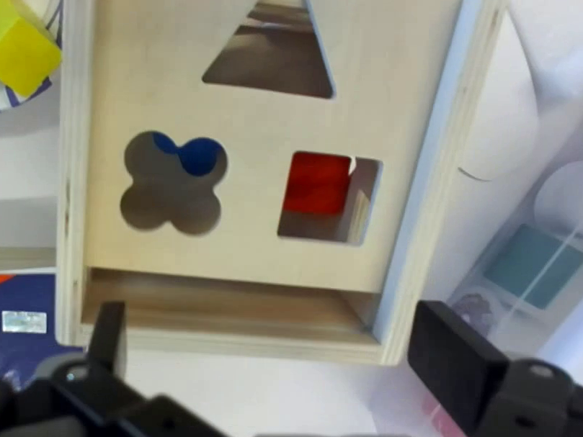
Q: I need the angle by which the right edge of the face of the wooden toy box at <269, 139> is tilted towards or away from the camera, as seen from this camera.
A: away by 14 deg
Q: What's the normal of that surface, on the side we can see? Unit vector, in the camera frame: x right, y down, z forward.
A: x=0.27, y=0.27, z=-0.92
